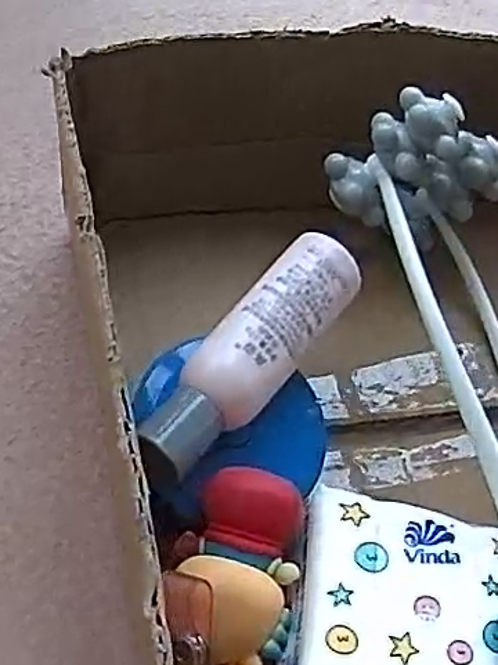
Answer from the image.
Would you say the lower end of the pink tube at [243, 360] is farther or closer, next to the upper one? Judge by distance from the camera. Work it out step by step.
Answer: Ends: lower [141, 474]; upper [339, 243]
Axis, upper to lower (right, down, forward): (-0.61, 0.68, -0.42)
Result: Closer.
